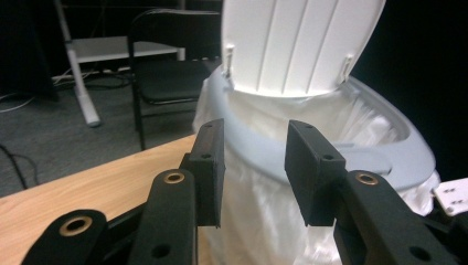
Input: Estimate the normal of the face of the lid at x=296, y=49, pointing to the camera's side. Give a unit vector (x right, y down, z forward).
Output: (0.21, 0.59, -0.78)
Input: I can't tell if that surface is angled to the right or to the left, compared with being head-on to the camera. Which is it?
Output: To the right.
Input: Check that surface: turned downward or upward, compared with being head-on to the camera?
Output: Downward.
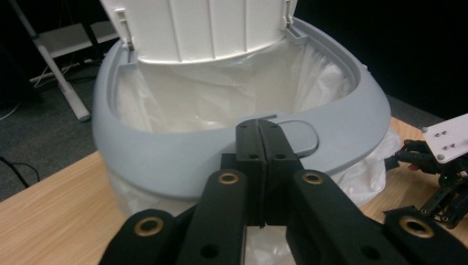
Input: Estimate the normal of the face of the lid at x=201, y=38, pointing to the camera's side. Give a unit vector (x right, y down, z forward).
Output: (0.30, 0.63, -0.72)
